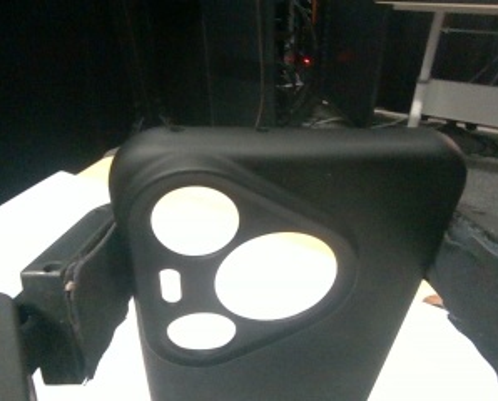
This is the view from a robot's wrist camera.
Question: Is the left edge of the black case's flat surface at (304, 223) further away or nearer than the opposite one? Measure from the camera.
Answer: nearer

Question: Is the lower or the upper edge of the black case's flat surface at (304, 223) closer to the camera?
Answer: upper

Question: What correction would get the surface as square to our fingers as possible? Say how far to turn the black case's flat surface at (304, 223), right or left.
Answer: turn it 5° left

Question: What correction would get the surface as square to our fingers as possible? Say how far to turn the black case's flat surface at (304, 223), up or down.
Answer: turn it 7° up

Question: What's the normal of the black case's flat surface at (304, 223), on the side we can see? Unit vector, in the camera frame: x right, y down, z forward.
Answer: [0.10, 0.43, -0.90]

